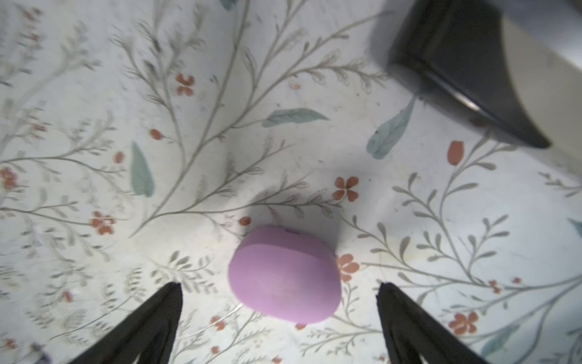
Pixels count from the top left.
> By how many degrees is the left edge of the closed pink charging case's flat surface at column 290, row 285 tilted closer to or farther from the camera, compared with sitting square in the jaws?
farther by 7°
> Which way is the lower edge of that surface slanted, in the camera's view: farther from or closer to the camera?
farther
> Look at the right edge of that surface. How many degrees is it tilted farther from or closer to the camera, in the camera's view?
closer by 7°
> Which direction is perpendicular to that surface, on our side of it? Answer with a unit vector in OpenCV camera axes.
x=-0.09, y=0.21, z=-0.97
